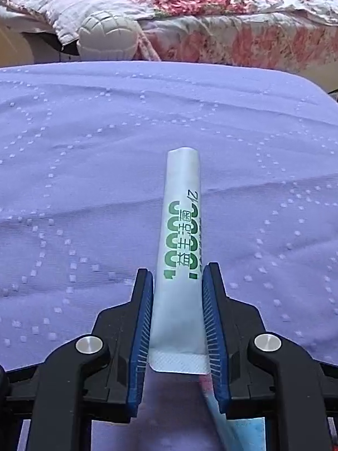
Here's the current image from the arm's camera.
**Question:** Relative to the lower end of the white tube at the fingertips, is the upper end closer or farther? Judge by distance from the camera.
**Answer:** farther

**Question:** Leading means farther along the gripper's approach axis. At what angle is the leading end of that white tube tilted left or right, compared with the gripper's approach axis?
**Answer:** right by 2 degrees

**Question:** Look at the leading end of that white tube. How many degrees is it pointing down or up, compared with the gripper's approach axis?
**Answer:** up by 35 degrees

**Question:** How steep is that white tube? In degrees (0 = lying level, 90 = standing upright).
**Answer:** 6 degrees

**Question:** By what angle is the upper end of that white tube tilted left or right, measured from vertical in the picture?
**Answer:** right by 2 degrees

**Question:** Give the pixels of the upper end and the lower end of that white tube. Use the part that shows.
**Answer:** <183, 147> and <176, 373>

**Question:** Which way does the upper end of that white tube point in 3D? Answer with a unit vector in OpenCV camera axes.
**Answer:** (0.05, -0.83, 0.56)

